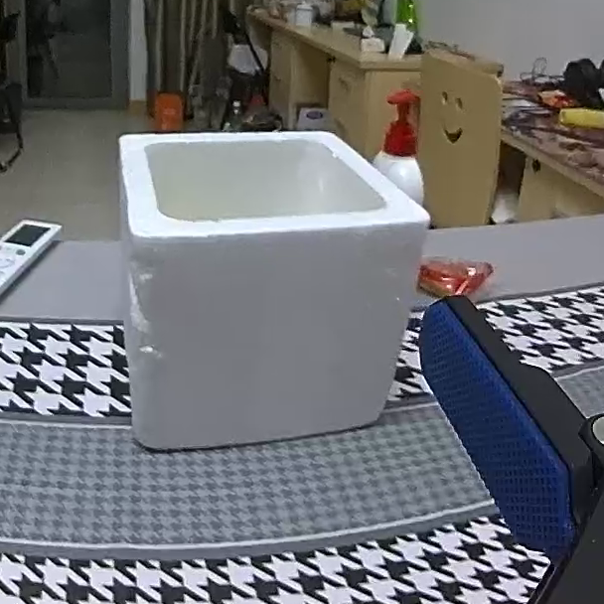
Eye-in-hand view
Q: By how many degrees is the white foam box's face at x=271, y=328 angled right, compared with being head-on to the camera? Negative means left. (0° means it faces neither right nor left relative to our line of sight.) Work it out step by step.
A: Normal (right, down, forward): x=0.31, y=0.53, z=-0.79
Result: 18
